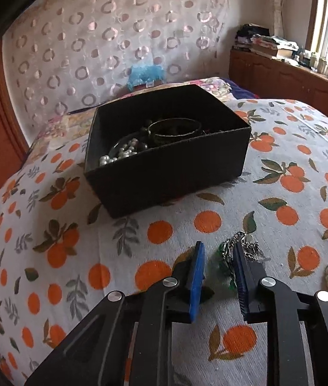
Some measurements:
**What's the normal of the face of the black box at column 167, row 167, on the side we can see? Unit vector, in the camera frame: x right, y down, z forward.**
[0.27, 0.71, -0.65]

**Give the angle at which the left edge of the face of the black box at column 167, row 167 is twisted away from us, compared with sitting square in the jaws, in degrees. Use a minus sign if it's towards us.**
-26

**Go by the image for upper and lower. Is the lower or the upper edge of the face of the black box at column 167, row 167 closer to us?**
the upper edge

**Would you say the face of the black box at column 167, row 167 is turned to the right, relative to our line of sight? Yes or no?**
yes

